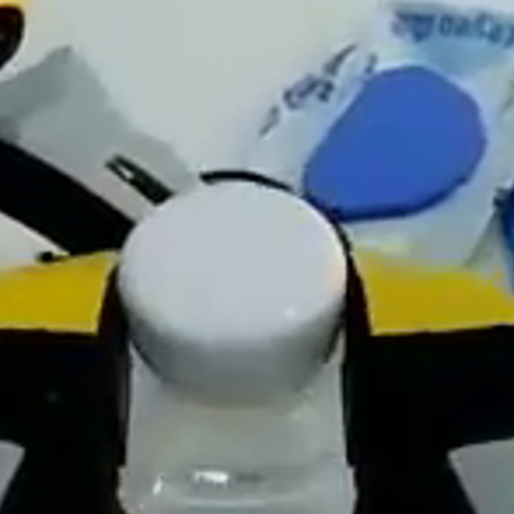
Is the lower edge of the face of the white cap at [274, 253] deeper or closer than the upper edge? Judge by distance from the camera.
closer
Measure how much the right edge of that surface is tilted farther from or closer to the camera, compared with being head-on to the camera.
3° farther from the camera
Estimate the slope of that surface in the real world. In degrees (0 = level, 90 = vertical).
19°
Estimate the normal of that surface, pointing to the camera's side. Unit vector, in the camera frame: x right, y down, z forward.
[0.03, -0.35, -0.94]
